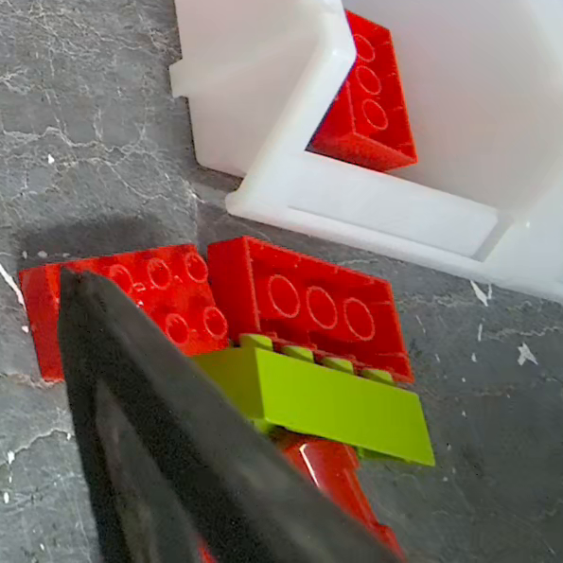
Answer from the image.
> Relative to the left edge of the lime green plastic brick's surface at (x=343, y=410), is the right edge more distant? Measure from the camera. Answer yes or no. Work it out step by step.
Normal (right, down, forward): x=0.72, y=-0.19, z=-0.66
Result: yes
